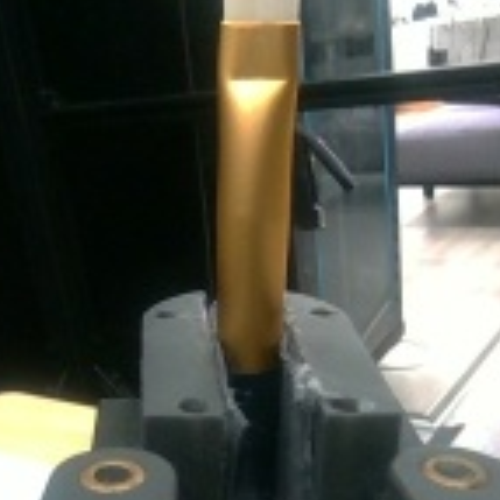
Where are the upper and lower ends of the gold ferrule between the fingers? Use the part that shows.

(262, 22) and (250, 372)

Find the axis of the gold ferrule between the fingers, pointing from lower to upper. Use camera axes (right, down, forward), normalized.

x=0.03, y=-1.00, z=-0.05

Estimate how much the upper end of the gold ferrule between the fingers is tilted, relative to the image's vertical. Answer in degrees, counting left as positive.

-2

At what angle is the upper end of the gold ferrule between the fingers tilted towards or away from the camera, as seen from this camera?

0°.

